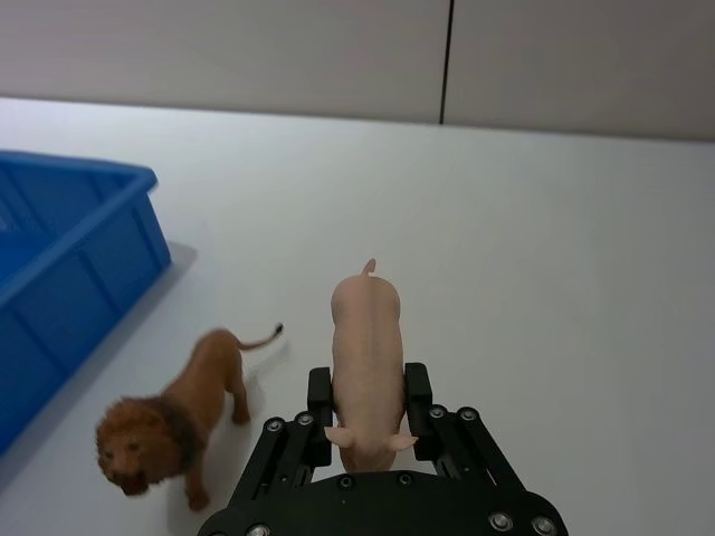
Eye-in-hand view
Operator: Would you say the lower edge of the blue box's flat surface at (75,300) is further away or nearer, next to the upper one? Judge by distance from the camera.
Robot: Further away
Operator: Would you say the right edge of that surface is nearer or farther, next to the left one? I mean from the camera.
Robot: Farther
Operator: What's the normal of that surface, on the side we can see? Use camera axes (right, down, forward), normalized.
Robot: (0.97, 0.21, -0.15)
